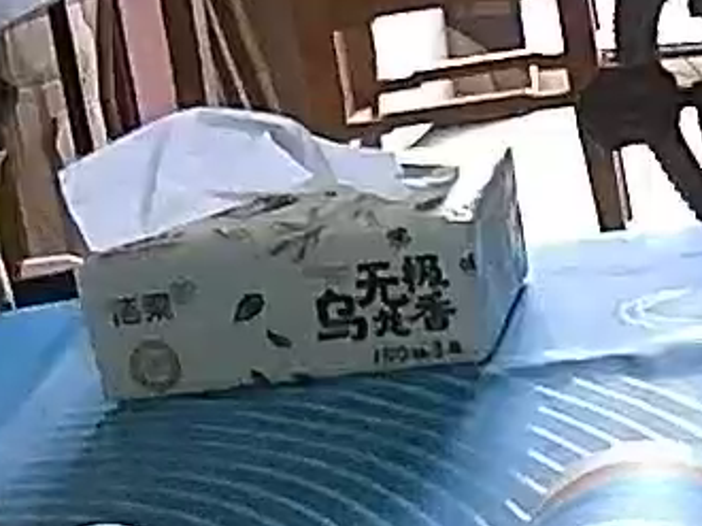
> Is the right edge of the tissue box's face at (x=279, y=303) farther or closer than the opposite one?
closer
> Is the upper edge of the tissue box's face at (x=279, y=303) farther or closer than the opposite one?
closer
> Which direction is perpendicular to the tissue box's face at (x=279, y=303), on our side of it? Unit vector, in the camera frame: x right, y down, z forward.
(-0.25, 0.27, -0.93)
